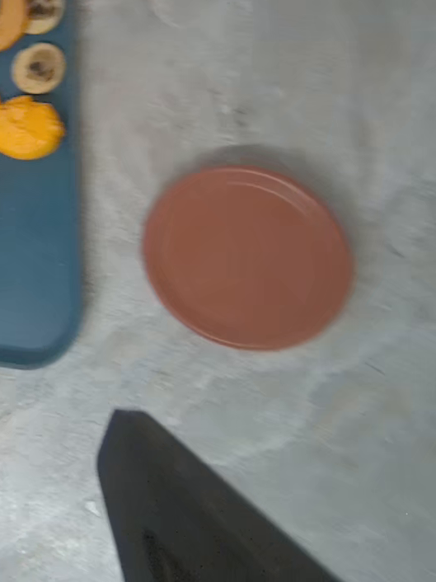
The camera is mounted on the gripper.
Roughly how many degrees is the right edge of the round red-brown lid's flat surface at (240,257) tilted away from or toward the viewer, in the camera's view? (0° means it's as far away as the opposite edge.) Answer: 2 degrees toward the viewer.
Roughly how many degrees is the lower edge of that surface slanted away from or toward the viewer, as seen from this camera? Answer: 1 degree away from the viewer.
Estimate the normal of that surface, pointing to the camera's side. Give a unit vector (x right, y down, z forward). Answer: x=-0.06, y=0.07, z=-1.00
